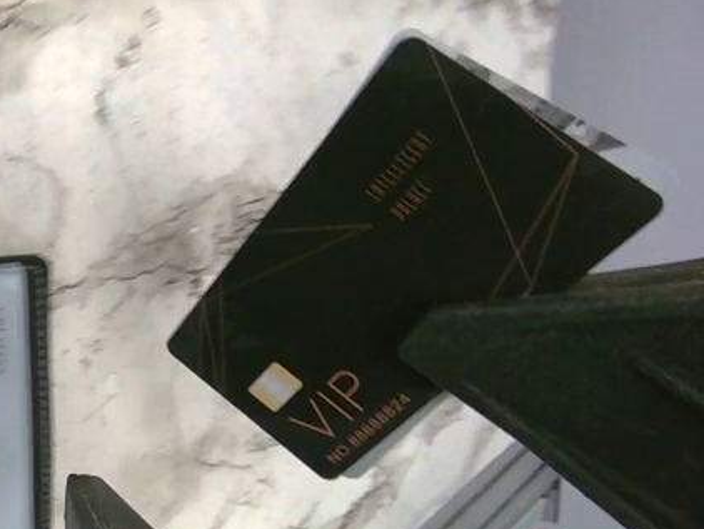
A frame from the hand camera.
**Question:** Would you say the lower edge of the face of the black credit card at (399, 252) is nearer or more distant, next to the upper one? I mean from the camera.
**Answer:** More distant.

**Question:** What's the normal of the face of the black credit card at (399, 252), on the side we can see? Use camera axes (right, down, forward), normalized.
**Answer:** (-0.18, 0.27, -0.95)

